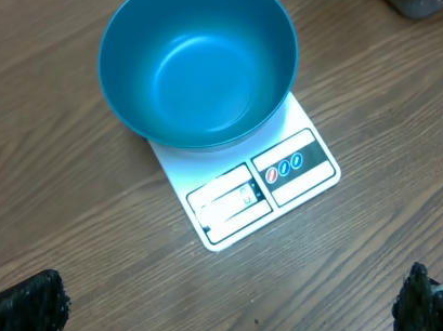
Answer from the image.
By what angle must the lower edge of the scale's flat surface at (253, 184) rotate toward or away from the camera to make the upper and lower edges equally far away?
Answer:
Turn it 8 degrees away from the camera
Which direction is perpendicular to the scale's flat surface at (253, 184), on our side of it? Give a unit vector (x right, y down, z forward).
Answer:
[-0.06, -0.19, -0.98]
